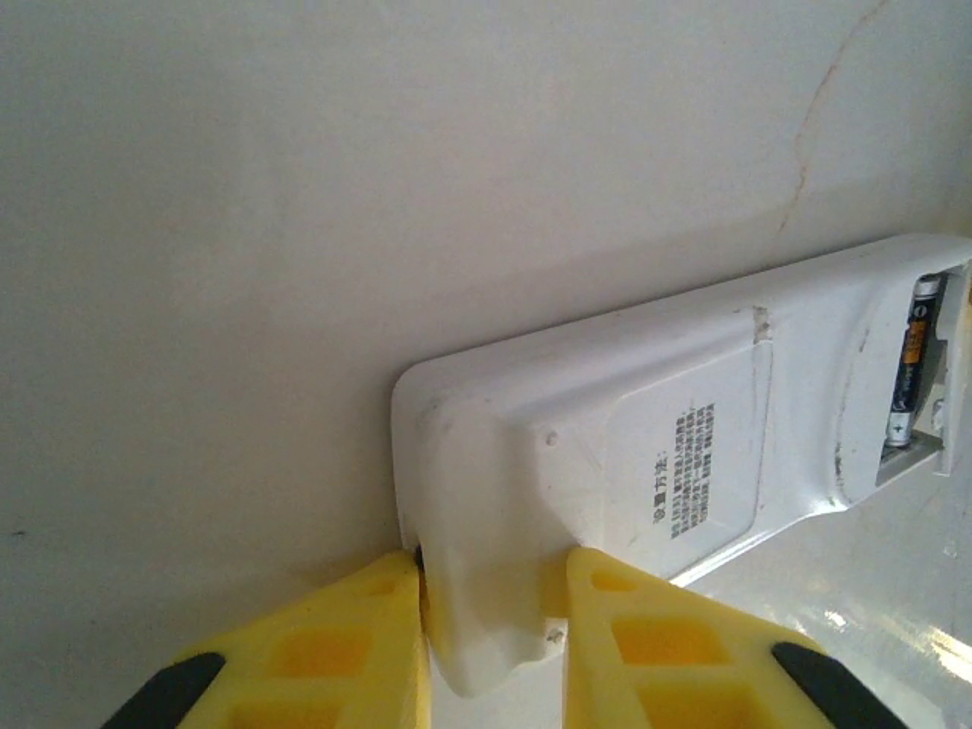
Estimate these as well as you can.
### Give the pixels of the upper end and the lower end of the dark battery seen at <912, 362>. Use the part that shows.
<930, 275> and <895, 446>

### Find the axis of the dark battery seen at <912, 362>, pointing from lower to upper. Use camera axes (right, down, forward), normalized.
[0.04, -0.97, -0.22]

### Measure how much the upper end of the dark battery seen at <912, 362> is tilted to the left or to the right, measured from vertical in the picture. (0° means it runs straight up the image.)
11 degrees to the right.

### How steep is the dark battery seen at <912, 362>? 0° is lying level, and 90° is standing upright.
4 degrees.

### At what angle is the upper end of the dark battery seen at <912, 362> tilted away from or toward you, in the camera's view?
9 degrees toward me.

